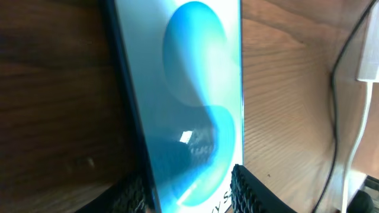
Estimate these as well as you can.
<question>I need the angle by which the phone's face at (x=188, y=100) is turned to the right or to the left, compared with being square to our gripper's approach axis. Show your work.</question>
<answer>Normal (right, down, forward): [0.61, 0.16, -0.77]
Fingers: [0.01, -0.44, 0.90]
Result: Right by 39 degrees.</answer>
